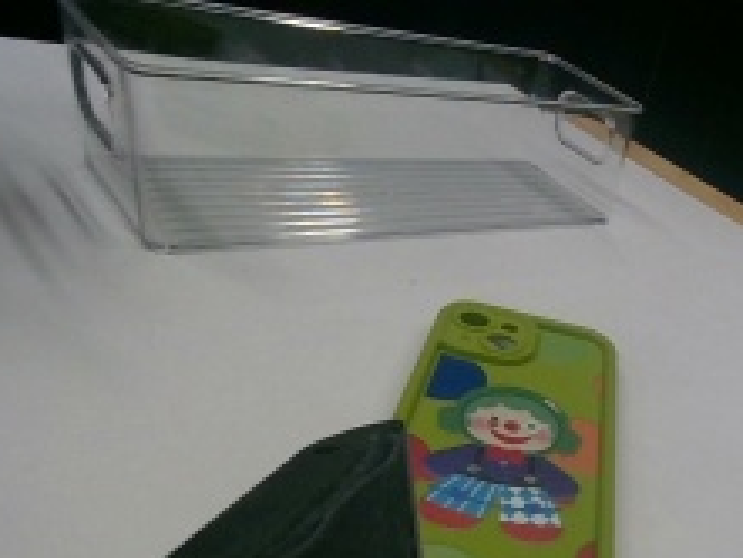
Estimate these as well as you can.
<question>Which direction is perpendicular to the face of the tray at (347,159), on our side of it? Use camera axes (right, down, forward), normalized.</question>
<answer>(0.42, 0.58, -0.70)</answer>
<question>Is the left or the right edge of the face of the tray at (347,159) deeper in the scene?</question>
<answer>the right edge</answer>
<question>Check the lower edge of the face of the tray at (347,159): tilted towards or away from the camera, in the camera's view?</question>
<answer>away from the camera</answer>
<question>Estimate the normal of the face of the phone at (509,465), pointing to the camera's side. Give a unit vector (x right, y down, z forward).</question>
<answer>(0.09, -0.88, -0.47)</answer>
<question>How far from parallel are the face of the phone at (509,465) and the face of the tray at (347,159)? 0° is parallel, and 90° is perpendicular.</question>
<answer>82 deg</answer>
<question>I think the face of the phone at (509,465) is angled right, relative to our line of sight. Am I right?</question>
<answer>yes</answer>
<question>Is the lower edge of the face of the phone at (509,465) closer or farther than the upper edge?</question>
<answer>closer</answer>
